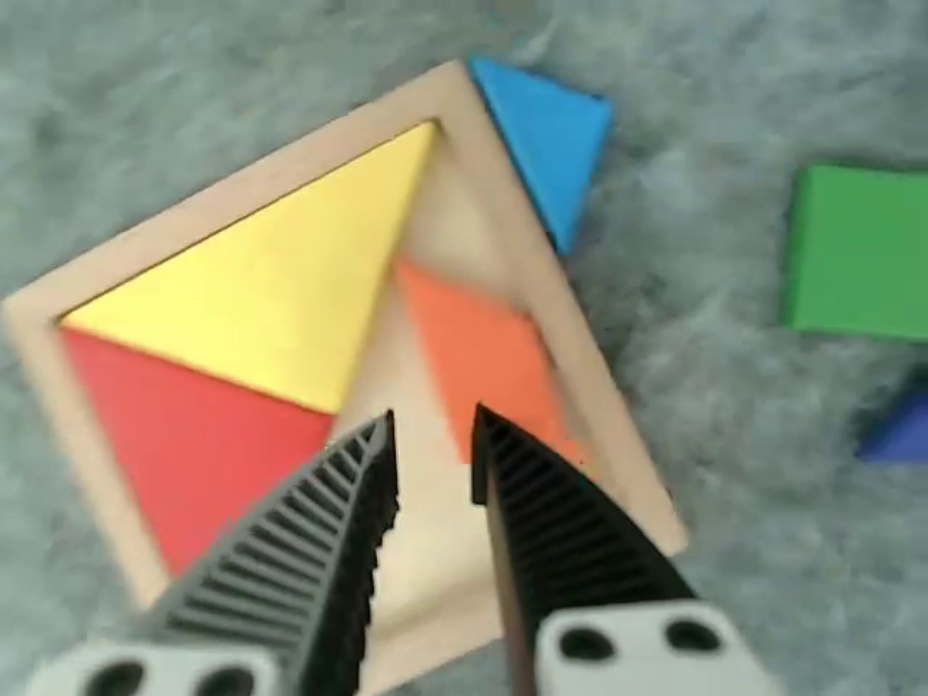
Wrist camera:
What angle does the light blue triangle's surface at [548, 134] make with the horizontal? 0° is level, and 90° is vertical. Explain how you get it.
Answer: Normal (right, down, forward): x=-0.18, y=0.14, z=-0.97
Up: x=-0.10, y=0.05, z=-0.99
Result: 8 deg
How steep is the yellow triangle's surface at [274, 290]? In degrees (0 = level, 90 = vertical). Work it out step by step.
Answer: Normal (right, down, forward): x=-0.07, y=0.08, z=-0.99
Up: x=-0.10, y=0.05, z=-0.99
Result: 3 deg
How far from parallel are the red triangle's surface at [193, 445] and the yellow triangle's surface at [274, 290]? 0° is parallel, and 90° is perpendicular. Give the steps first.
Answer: Normal (right, down, forward): x=-0.08, y=0.03, z=-1.00
Other normal: x=-0.07, y=0.08, z=-0.99
Result: 3 deg
